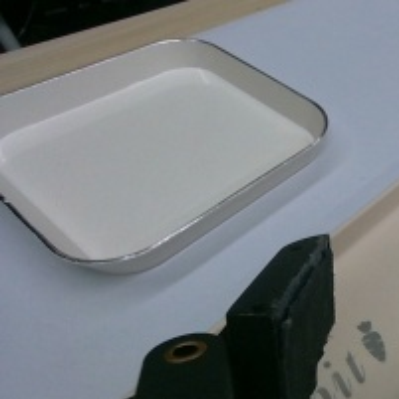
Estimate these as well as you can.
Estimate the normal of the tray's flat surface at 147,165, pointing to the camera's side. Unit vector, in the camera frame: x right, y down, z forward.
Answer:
(-0.25, -0.67, -0.70)
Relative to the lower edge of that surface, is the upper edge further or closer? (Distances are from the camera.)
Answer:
further
